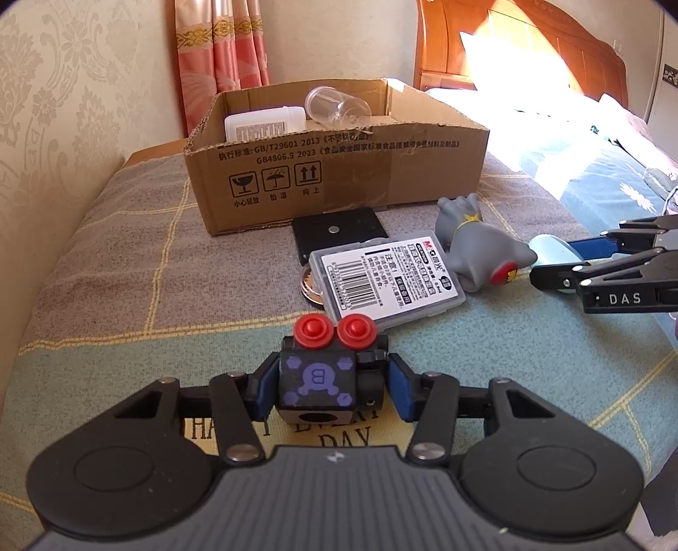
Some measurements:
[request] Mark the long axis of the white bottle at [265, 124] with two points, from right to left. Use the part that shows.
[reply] [305, 117] and [225, 132]
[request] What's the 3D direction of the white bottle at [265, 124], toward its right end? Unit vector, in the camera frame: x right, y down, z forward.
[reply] (0.95, -0.23, 0.19)
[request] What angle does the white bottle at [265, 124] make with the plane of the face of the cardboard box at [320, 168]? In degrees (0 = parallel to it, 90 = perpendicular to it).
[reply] 3°
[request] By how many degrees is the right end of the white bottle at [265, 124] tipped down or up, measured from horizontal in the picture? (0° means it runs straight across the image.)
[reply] 11° up
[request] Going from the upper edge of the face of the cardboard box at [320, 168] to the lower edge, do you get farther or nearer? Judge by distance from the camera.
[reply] Farther
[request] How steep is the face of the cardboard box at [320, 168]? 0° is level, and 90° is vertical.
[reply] 90°
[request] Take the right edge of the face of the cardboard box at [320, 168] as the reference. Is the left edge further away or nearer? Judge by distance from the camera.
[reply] Nearer
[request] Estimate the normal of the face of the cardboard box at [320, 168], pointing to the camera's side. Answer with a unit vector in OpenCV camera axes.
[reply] (0.25, 0.70, -0.67)
